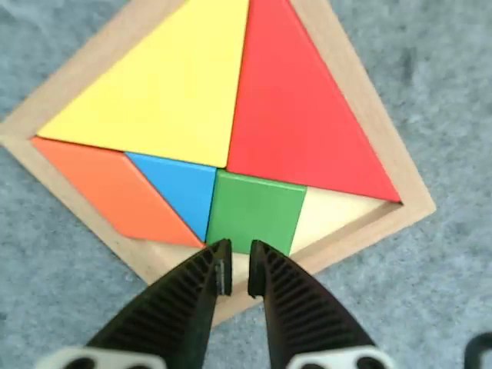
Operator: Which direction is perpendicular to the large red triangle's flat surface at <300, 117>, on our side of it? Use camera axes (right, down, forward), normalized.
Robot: (-0.02, 0.45, -0.89)
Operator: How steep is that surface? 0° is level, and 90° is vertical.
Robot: 0°.
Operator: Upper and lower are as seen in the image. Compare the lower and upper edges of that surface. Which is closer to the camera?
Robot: Upper.
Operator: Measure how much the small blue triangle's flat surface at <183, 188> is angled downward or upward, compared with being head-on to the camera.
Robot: 27° down.
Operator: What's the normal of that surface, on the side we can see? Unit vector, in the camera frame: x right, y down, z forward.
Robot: (-0.02, 0.44, -0.90)
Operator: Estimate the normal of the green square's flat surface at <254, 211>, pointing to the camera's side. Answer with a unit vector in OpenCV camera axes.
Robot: (-0.03, 0.46, -0.89)
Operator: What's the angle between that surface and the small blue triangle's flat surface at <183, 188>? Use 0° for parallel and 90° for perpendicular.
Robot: 1°.
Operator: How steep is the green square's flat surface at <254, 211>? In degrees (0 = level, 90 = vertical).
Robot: 1°.
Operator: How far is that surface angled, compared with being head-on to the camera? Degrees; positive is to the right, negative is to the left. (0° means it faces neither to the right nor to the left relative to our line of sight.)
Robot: 0
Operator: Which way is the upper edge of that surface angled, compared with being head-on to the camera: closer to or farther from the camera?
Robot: Closer.
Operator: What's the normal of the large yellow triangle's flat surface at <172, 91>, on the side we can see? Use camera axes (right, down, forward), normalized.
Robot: (-0.04, 0.44, -0.90)
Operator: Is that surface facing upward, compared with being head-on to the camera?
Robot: No.
